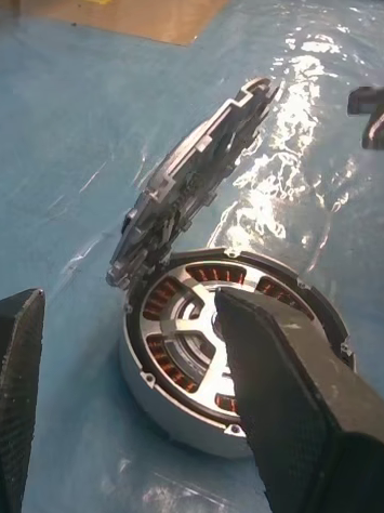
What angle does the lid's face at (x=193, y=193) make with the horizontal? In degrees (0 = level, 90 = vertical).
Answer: 83 deg.
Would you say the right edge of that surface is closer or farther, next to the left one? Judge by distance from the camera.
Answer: Farther.
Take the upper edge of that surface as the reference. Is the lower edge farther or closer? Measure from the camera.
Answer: Farther.
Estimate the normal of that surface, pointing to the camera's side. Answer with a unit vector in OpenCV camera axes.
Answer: x=0.74, y=0.62, z=-0.26
